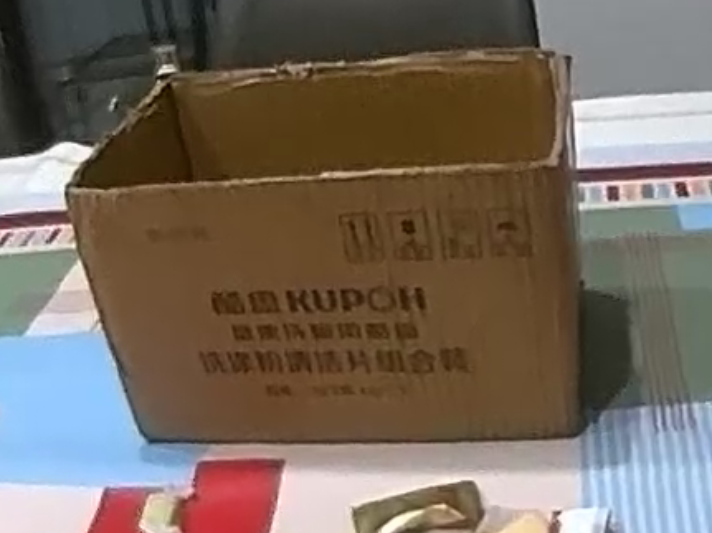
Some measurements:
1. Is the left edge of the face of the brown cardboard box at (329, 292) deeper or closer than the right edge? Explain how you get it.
Normal (right, down, forward): (-0.20, 0.53, -0.82)
Result: Deeper.
